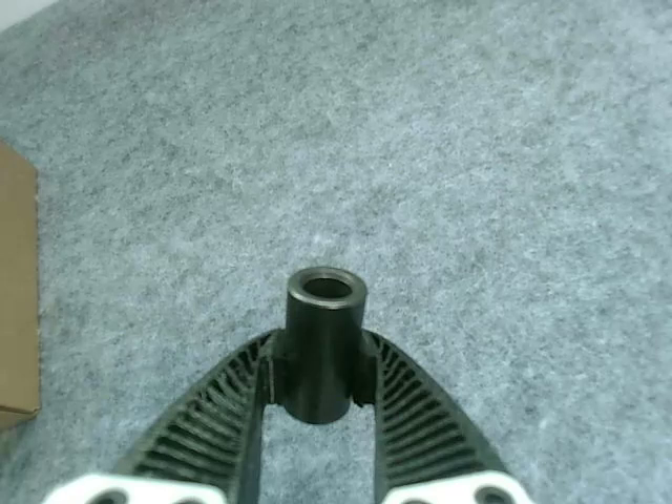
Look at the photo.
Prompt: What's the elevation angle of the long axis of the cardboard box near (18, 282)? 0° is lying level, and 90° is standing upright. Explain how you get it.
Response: Ends: upper (18, 142); lower (20, 425)
Axis, lower to upper (right, down, forward): [-0.33, -0.80, 0.51]
Up: [-0.27, -0.45, -0.85]
Result: 1 degree

